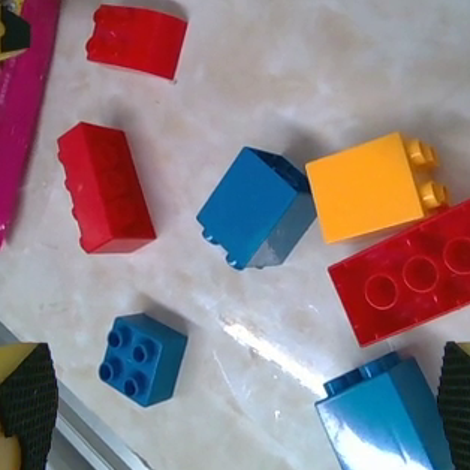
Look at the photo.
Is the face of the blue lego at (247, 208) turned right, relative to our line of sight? no
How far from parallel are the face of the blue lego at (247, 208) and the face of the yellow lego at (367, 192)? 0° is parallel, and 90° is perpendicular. 1°
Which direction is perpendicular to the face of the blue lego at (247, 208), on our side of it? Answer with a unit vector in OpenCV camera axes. (-0.55, 0.00, -0.84)
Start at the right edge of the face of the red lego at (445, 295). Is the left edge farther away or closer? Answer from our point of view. farther away
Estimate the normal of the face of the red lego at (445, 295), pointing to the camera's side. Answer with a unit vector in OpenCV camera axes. (-0.54, -0.01, -0.84)
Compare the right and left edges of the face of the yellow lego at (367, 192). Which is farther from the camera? the left edge
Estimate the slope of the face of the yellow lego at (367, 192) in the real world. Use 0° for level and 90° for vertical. 0°
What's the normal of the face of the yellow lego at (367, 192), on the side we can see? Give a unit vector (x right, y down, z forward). (-0.54, -0.02, -0.84)
